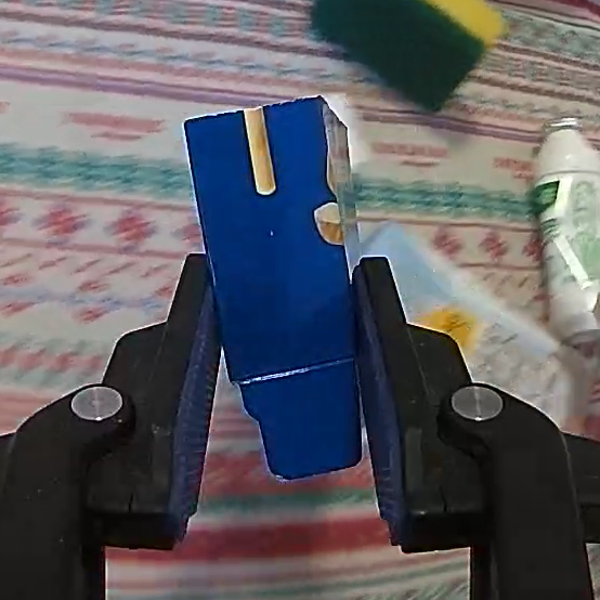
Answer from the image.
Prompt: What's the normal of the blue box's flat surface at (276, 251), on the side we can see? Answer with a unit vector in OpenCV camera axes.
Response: (0.02, 0.23, -0.97)

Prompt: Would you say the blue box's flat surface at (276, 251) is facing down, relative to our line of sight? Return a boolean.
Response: true

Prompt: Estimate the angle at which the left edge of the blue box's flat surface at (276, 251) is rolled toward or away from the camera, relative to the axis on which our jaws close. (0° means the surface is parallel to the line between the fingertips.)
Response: 0°

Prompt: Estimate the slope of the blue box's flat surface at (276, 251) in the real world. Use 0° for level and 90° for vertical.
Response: 36°

